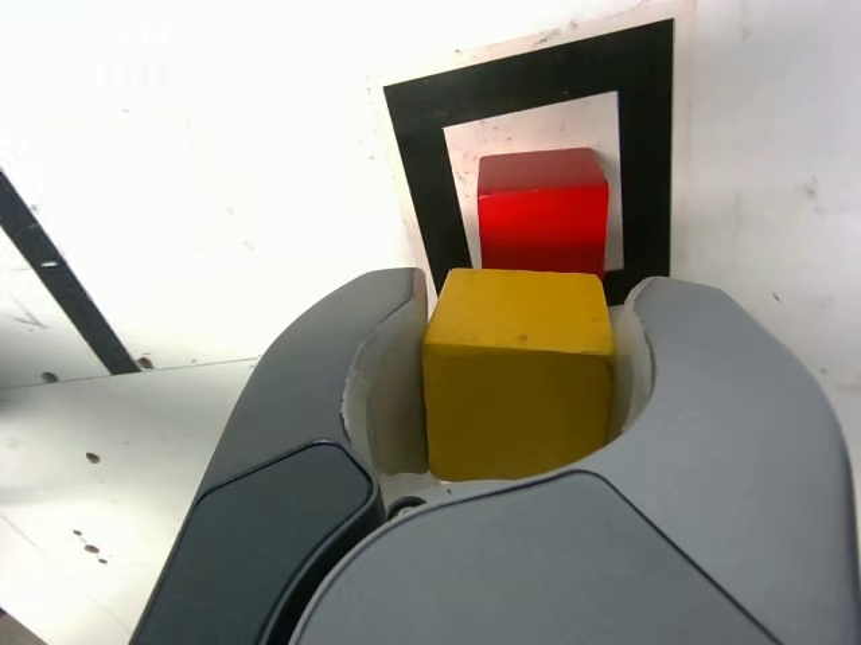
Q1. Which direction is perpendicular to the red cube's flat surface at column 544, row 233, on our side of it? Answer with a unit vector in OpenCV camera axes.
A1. x=-0.16, y=0.54, z=-0.83

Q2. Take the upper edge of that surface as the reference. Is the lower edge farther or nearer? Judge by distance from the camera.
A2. Farther.

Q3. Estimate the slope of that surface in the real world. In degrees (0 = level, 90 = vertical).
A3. 3°.

